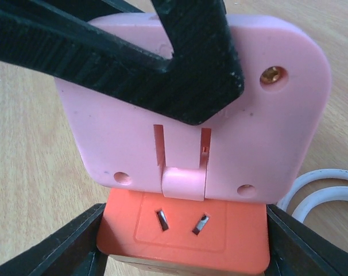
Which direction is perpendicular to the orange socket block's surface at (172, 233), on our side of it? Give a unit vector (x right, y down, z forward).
[-0.14, -0.47, -0.87]
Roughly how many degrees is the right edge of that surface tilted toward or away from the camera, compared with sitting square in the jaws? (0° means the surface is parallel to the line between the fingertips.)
6° toward the camera
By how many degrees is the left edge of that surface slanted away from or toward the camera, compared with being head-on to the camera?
8° away from the camera
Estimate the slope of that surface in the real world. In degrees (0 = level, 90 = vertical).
9°
